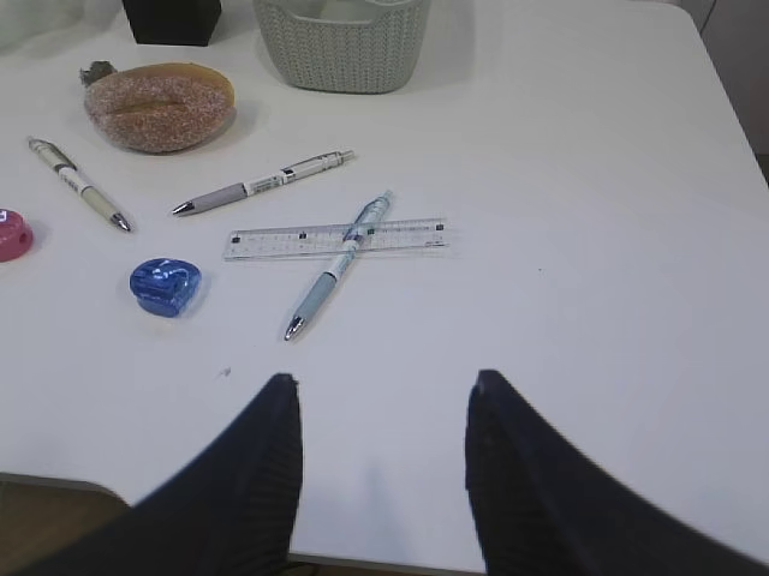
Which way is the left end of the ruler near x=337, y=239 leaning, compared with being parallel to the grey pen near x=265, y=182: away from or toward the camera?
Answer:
Away from the camera
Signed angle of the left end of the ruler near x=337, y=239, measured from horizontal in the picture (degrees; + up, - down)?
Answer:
-4
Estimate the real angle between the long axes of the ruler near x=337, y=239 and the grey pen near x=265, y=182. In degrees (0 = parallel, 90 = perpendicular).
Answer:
25°
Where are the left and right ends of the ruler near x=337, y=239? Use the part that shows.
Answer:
x=223, y=246 and x=446, y=232
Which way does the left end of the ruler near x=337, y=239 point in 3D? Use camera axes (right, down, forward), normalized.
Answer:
[-1.00, 0.07, -0.02]
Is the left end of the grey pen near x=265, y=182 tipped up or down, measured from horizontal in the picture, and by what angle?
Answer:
Down by 19°
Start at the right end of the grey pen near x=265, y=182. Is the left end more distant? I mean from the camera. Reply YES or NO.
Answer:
NO
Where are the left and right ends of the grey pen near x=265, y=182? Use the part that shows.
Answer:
x=172, y=213 and x=353, y=152
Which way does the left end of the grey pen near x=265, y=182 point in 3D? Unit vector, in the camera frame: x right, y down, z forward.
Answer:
[-0.88, 0.38, -0.29]
